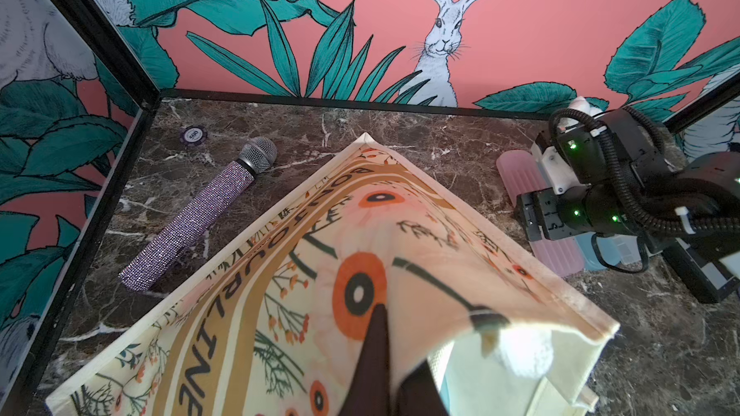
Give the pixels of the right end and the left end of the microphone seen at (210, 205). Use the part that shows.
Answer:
(274, 143) and (126, 286)
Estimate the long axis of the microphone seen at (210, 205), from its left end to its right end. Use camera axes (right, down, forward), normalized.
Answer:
(0.56, -0.76, 0.33)
